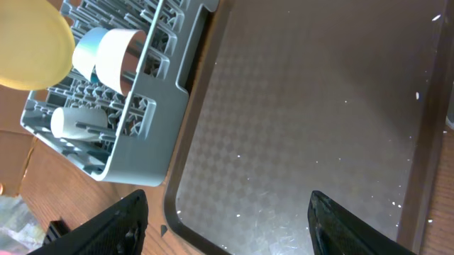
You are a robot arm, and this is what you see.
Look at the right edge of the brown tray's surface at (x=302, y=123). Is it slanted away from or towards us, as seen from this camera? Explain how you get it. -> Normal (right, down, forward): (-0.56, -0.22, -0.80)
Result: Towards us
